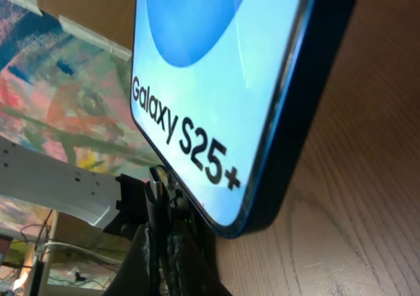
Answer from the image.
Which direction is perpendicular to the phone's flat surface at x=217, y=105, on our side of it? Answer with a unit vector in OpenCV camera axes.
(-0.84, 0.02, -0.53)
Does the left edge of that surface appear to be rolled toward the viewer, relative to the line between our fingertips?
no
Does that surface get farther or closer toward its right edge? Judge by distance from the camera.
closer
